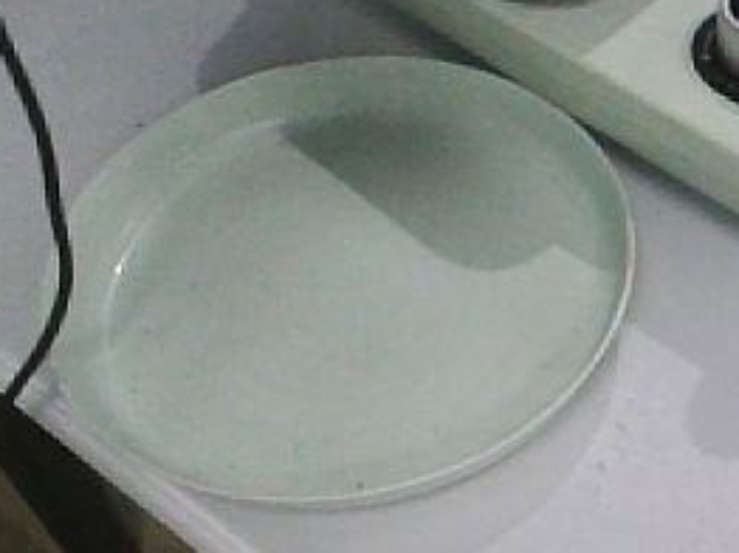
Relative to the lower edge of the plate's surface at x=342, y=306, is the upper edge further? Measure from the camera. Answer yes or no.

yes

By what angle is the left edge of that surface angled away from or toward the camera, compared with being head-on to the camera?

16° away

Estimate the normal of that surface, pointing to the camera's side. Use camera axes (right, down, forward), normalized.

(-0.21, -0.59, -0.78)

